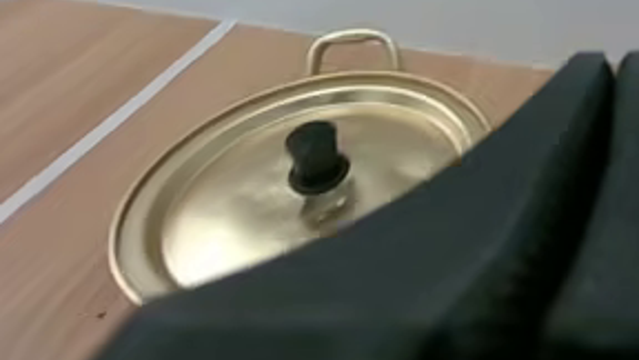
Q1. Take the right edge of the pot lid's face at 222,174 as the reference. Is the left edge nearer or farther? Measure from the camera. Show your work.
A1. Normal (right, down, forward): [-0.20, -0.75, -0.63]
Result: farther

